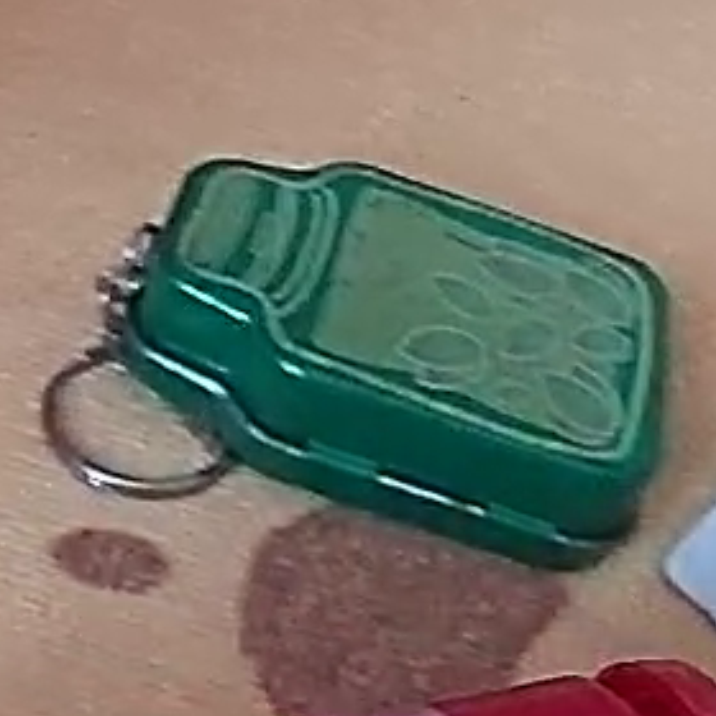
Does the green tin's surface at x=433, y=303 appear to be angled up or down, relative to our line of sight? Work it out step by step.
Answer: Normal (right, down, forward): x=0.27, y=-0.66, z=-0.70
Result: Up
